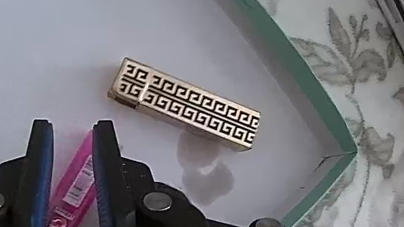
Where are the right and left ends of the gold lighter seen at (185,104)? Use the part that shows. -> (256,133) and (114,76)
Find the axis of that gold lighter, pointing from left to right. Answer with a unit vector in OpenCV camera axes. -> [0.91, 0.37, 0.19]
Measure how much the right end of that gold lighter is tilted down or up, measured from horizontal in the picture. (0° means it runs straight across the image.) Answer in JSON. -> {"direction": "down", "degrees": 22}
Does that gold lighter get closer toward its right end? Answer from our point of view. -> no
